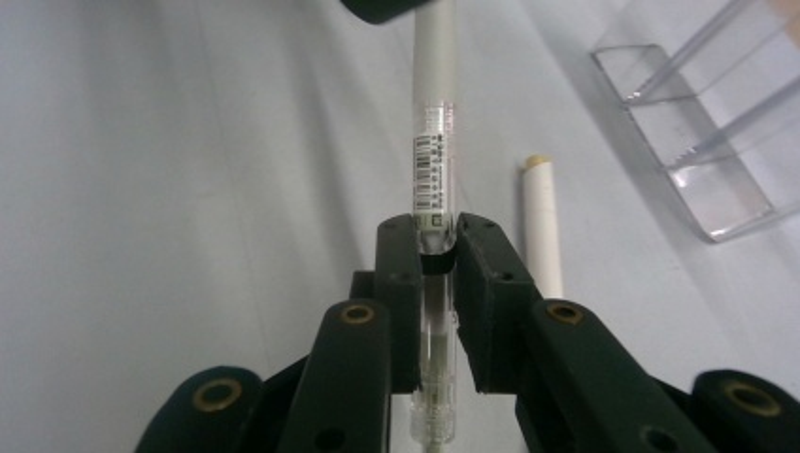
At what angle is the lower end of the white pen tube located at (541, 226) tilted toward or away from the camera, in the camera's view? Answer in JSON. {"direction": "toward", "degrees": 24}
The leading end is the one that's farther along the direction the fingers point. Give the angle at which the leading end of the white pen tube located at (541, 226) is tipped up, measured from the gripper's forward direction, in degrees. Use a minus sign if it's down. 49
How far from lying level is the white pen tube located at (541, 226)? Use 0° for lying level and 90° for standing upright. 2°
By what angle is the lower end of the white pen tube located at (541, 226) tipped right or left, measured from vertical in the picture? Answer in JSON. {"direction": "right", "degrees": 4}
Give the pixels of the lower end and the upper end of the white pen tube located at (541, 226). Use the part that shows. (547, 297) and (536, 155)
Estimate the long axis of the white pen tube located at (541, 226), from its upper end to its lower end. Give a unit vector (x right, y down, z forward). x=-0.06, y=0.92, z=-0.39
